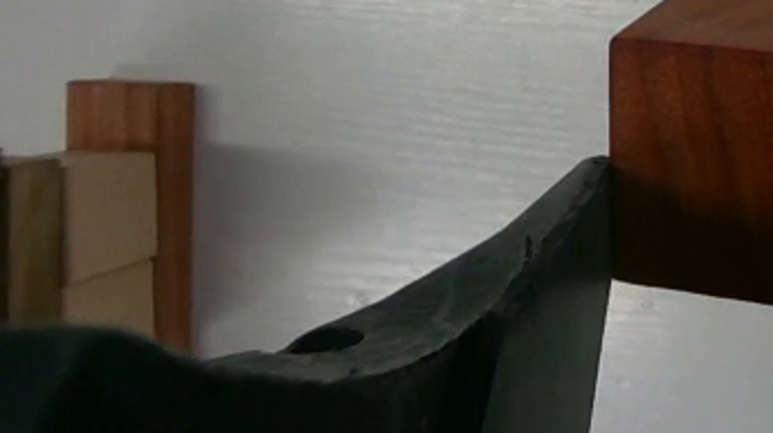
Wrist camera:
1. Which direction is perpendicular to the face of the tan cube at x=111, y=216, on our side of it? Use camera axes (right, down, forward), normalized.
[0.86, 0.07, -0.50]
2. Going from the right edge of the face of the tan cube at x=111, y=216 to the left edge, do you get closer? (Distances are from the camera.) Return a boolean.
true
